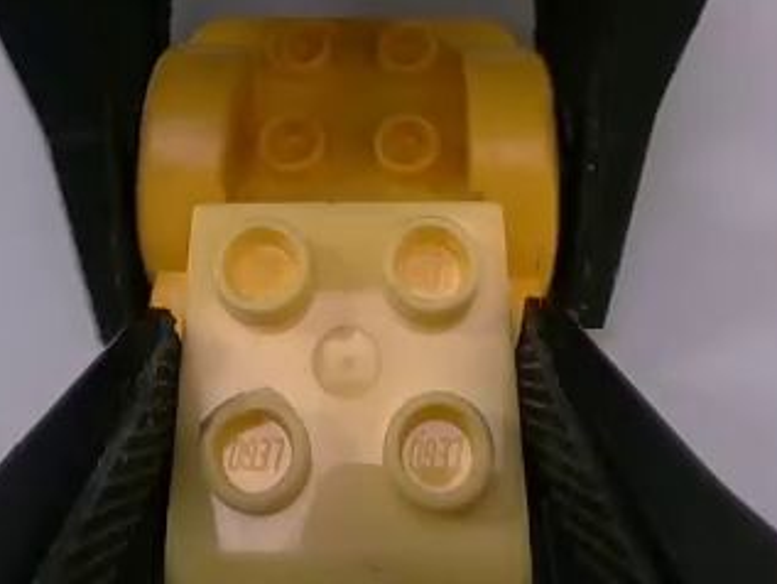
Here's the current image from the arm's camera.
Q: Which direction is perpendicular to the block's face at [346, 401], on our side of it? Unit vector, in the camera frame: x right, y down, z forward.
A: [0.03, -0.26, -0.97]
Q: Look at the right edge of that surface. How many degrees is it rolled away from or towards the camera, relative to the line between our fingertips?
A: 0°
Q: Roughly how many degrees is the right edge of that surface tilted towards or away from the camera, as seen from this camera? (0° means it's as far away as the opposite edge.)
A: 0°
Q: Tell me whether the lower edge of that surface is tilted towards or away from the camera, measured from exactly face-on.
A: towards
